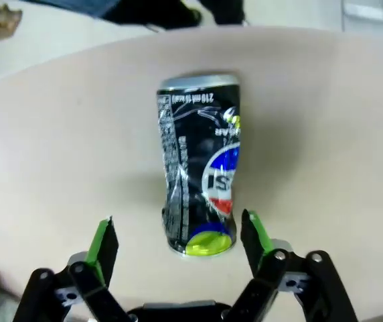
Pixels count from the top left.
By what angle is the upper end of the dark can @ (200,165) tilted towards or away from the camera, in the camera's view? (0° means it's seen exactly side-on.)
18 degrees towards

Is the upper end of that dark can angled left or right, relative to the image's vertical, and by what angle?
1 degree left

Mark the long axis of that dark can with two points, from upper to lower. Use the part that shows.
(197,74) and (199,256)

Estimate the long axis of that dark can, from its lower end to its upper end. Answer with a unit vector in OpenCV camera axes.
(-0.02, -0.97, -0.24)

